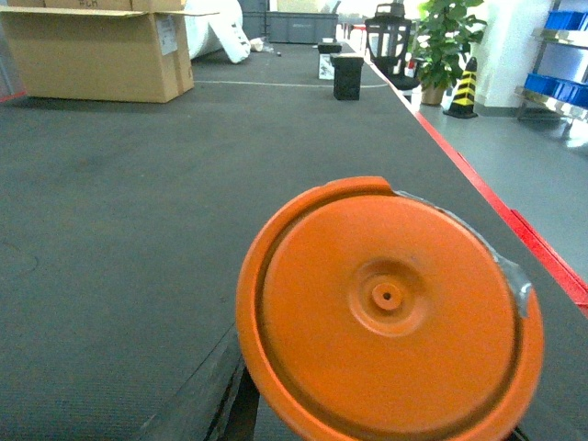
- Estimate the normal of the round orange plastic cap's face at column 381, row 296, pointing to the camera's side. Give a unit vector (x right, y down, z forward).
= [-0.06, -0.07, -1.00]
